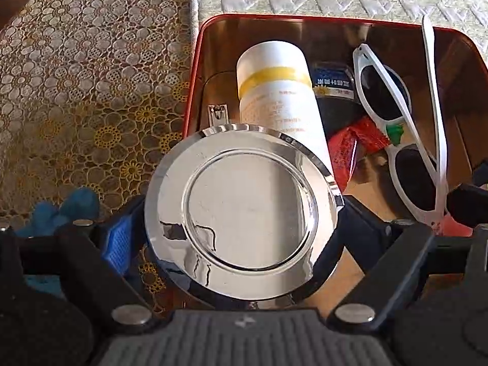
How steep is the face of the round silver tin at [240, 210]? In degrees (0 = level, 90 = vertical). 9°
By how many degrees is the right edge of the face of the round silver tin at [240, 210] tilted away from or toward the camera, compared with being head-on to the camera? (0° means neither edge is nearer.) Away by 6°
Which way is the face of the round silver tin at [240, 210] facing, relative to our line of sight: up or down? Up
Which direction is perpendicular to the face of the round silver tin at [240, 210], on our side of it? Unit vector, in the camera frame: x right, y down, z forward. [0.10, -0.32, -0.94]
